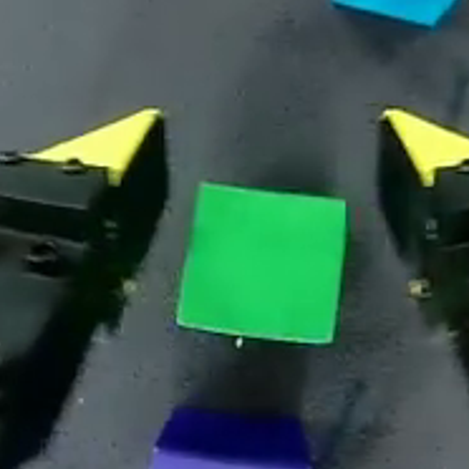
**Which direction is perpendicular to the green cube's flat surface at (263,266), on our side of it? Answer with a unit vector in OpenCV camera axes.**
[-0.04, -0.08, -1.00]

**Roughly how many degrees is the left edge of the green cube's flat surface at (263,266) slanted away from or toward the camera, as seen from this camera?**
0°

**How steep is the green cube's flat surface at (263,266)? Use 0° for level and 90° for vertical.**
5°

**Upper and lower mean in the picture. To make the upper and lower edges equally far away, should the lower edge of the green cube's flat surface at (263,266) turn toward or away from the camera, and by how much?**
turn it away from the camera by 1°

